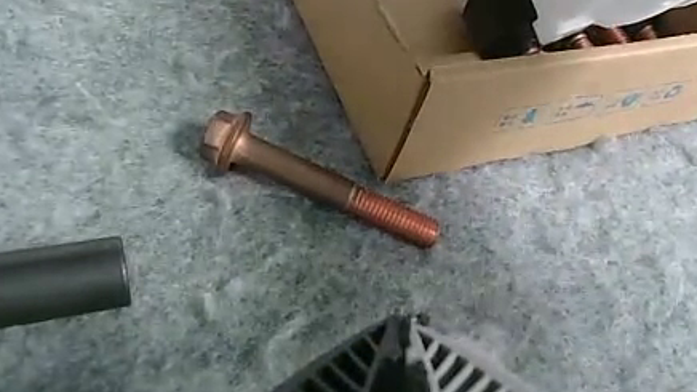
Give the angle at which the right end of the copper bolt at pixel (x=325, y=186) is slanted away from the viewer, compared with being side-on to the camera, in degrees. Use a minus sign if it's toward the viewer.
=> 2
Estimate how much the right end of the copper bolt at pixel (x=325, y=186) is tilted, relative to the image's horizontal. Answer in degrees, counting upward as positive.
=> -24
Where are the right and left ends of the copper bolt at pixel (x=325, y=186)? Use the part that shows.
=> (x=438, y=236) and (x=204, y=131)
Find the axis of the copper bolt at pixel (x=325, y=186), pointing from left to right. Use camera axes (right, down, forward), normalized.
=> [0.91, 0.41, 0.07]
